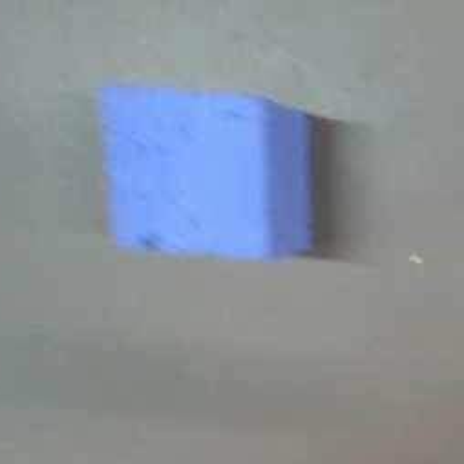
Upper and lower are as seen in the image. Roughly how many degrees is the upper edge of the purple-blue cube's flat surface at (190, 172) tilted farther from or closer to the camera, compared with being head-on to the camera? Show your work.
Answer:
Normal (right, down, forward): (-0.36, 0.08, -0.93)
Result: 1° closer to the camera.
